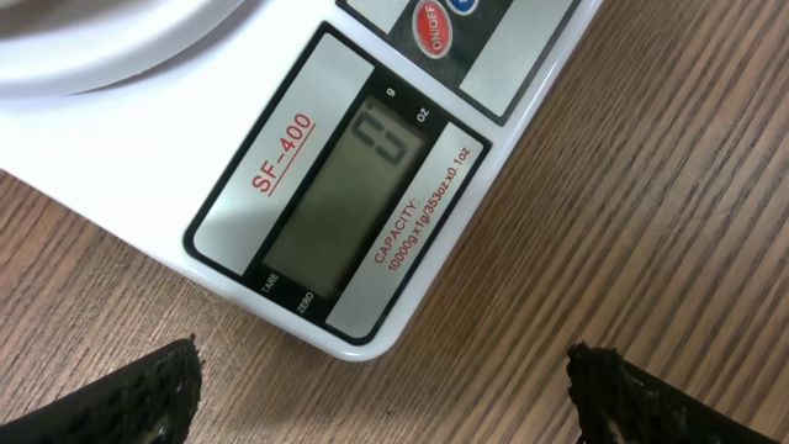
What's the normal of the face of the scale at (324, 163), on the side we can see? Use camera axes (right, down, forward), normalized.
(0.19, 0.07, -0.98)

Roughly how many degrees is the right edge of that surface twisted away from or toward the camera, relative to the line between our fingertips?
Away by 11°

